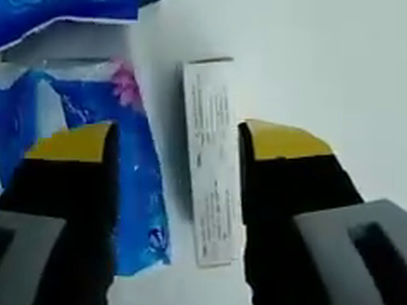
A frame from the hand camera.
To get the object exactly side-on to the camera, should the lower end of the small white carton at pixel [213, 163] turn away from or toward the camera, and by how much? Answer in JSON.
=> {"turn": "toward", "degrees": 17}
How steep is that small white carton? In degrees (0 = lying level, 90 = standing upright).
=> 0 degrees.
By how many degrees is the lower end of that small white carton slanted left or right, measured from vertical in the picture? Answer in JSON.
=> {"direction": "right", "degrees": 3}
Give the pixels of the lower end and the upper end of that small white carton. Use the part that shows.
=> [217, 265] and [207, 60]
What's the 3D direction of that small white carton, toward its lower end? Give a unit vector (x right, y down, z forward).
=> x=0.06, y=0.97, z=0.24
